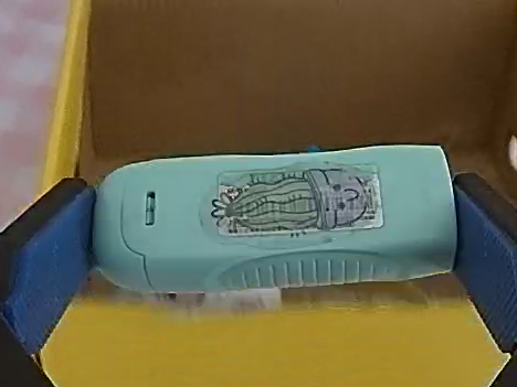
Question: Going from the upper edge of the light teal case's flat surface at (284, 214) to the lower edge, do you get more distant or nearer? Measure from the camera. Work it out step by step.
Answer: Normal (right, down, forward): [-0.10, -0.48, -0.87]
Result: Nearer

